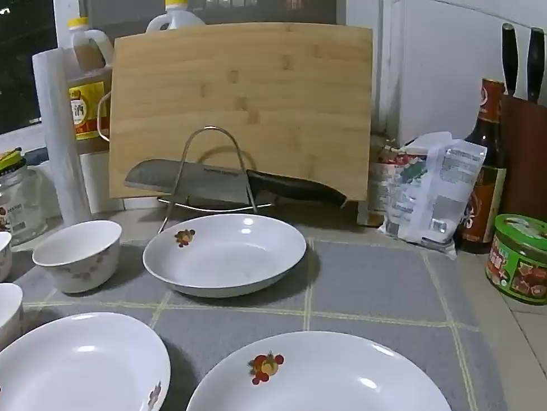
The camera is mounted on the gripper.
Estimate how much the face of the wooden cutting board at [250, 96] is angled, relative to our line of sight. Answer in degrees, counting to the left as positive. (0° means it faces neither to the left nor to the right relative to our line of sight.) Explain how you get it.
Normal (right, down, forward): (-0.08, 0.04, -1.00)
Result: 8
